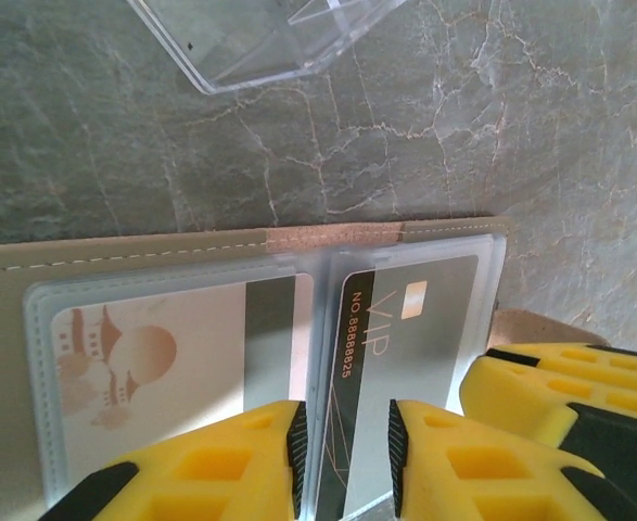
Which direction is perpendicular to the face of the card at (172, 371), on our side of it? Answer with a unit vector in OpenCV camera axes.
(0.54, 0.28, -0.79)
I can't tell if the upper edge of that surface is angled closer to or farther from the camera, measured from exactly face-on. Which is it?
Closer
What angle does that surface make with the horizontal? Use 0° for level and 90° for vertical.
2 degrees
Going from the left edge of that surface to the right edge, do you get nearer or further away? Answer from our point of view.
Further away
